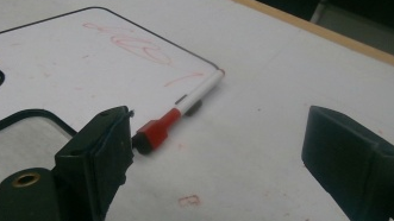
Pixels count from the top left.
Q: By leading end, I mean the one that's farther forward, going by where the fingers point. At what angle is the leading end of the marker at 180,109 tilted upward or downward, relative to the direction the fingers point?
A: 16° up
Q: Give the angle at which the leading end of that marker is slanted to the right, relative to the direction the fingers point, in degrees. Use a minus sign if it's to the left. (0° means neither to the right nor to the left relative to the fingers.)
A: 30
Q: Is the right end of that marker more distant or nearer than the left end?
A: More distant
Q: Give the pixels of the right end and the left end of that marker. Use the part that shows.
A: 223,70 and 136,149
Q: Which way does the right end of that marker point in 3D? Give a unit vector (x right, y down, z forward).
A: x=0.48, y=-0.48, z=0.73
